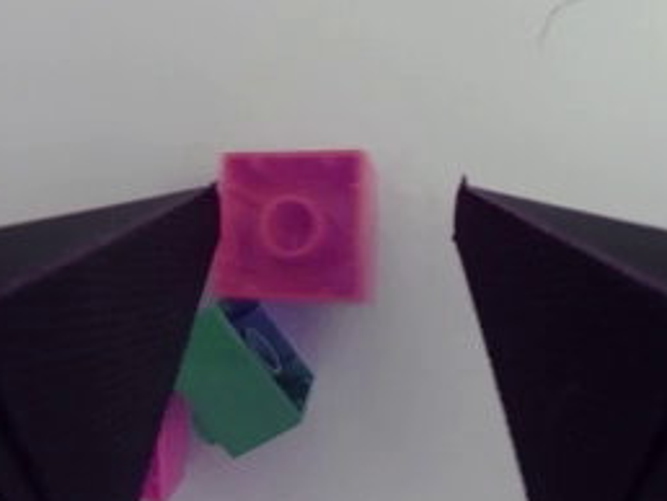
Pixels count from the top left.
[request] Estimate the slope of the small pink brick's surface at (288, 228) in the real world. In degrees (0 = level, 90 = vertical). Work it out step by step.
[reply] Normal (right, down, forward): x=-0.11, y=0.06, z=-0.99
Up: x=-0.06, y=0.10, z=-0.99
Result: 4 deg
